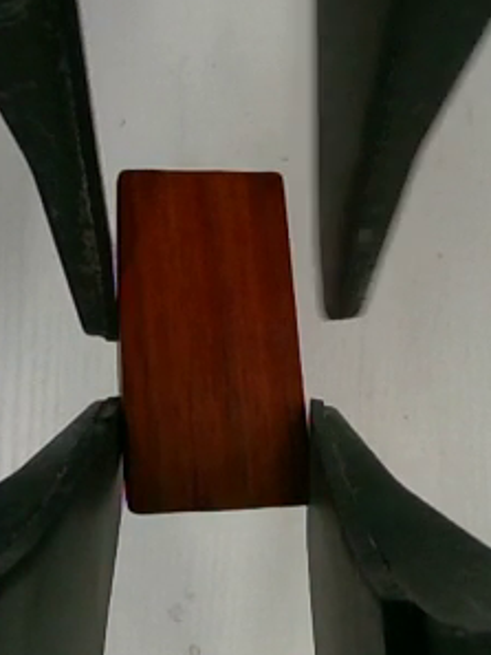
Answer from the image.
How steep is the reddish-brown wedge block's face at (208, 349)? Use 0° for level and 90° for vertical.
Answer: 11 degrees
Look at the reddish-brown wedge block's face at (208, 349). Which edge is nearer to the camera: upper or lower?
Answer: lower
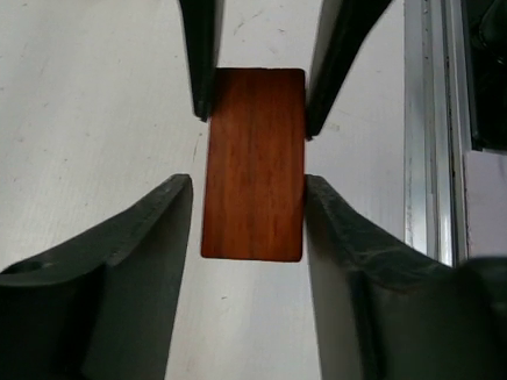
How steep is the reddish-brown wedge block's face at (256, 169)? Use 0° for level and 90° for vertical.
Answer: 11 degrees
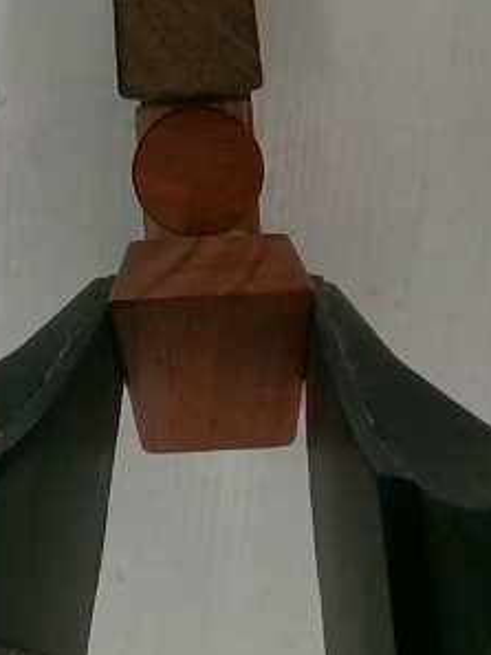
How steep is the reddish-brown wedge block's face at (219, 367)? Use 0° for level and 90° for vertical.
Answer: 42 degrees
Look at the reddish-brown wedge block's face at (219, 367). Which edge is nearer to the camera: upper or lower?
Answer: upper
